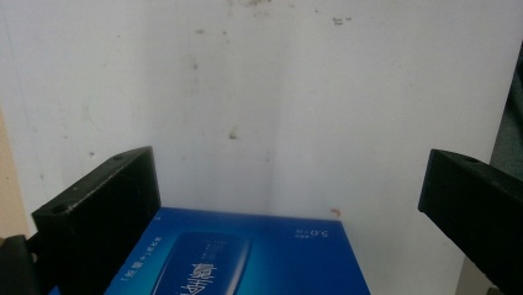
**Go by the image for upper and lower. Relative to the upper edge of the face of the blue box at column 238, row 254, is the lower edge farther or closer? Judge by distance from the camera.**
closer

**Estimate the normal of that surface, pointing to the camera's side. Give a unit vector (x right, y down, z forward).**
(0.06, -0.96, -0.26)

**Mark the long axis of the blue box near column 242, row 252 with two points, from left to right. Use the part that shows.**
column 114, row 249 and column 364, row 253

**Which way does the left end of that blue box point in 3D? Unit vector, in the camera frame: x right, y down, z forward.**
(-1.00, -0.04, -0.08)

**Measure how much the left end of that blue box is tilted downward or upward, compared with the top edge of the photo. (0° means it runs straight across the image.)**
1° upward

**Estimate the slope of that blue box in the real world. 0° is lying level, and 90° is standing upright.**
7°

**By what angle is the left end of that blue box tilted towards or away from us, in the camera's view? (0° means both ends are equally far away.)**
2° towards us

